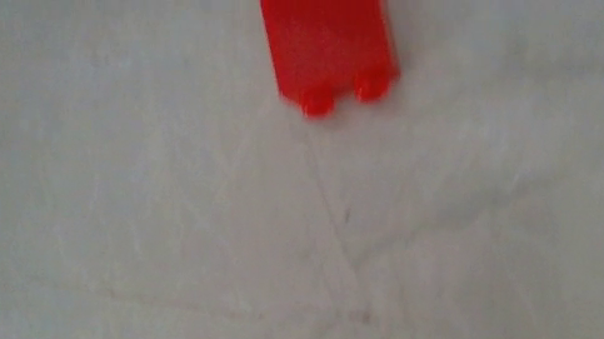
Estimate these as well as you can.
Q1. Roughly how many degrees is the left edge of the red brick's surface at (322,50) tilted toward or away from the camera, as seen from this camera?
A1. 18 degrees away.

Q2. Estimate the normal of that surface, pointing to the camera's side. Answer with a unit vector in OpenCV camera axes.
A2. x=-0.34, y=-0.03, z=-0.94

